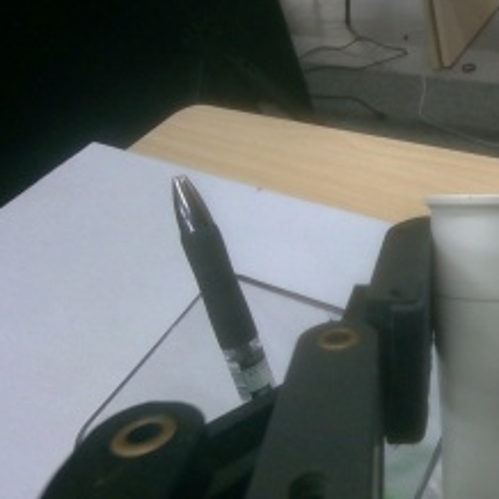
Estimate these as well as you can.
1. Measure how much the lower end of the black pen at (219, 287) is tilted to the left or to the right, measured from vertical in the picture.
right by 20 deg
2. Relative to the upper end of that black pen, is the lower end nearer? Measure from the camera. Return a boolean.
false
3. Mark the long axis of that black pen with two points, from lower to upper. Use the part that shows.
(259, 395) and (180, 176)
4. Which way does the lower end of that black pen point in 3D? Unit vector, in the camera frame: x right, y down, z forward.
(0.30, 0.93, 0.21)
